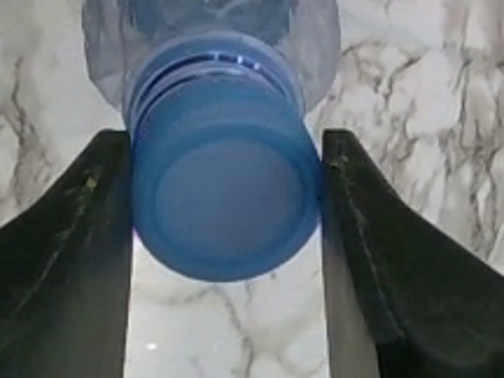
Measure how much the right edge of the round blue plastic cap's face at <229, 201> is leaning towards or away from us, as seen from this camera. 8° away
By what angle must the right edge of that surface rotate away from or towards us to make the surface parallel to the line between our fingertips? turn it 9° towards us
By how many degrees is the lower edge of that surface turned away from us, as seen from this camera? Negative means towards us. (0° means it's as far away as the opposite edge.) 28
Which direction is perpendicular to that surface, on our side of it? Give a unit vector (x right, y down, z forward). (0.14, 0.46, -0.88)
